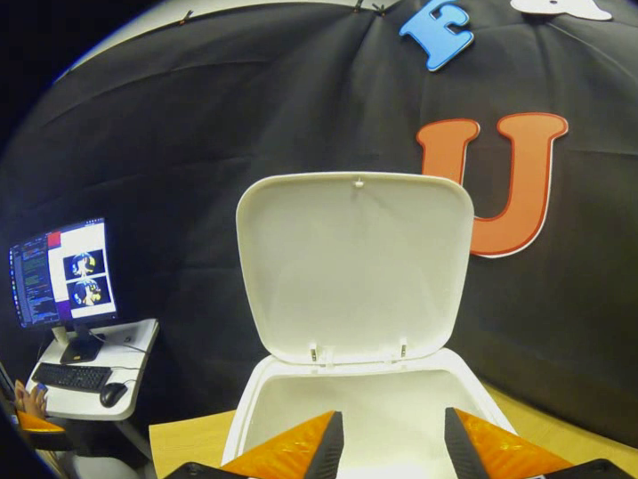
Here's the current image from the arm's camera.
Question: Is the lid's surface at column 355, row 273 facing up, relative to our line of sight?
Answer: no

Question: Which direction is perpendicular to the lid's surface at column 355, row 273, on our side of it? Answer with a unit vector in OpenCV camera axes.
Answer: (-0.07, 0.26, -0.96)

